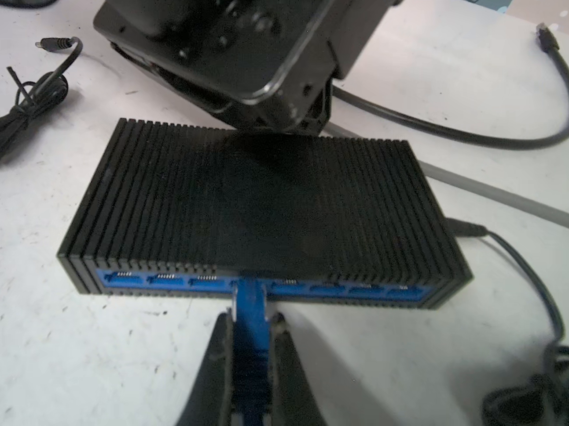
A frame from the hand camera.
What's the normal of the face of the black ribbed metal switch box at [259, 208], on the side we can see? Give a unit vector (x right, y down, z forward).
x=0.15, y=-0.55, z=-0.82
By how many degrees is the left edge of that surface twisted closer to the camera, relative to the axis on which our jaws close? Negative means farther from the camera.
3
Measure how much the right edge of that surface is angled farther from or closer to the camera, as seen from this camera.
farther from the camera by 6 degrees
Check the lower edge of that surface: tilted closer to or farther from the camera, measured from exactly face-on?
closer to the camera
